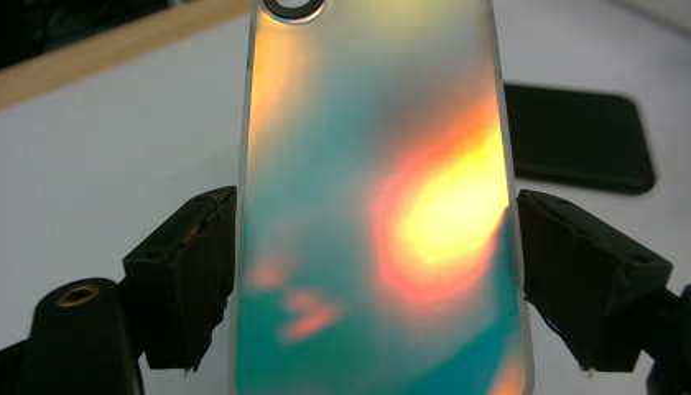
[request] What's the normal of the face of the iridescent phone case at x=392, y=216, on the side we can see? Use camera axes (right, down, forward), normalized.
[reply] x=0.02, y=-0.17, z=-0.98
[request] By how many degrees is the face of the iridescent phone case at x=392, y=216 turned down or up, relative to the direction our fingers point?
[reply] up by 28°
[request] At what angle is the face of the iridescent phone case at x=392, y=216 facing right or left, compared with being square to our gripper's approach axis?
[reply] 0°
